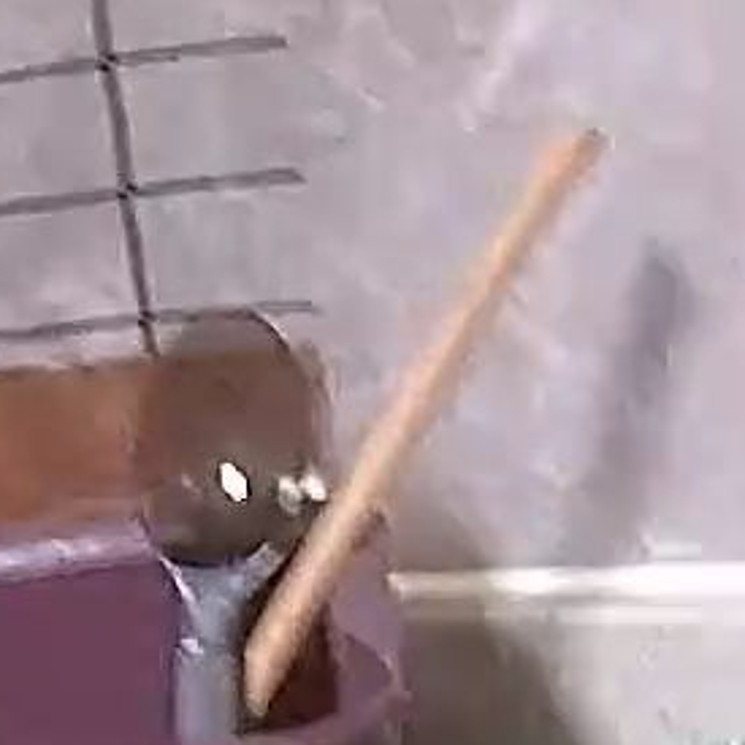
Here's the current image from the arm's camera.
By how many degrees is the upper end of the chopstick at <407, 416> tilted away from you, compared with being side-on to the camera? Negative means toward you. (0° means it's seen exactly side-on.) 11
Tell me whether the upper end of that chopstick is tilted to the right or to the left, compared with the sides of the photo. right
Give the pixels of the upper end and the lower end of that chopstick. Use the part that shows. <589, 128> and <234, 713>
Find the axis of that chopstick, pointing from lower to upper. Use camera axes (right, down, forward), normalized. [0.50, -0.84, 0.19]
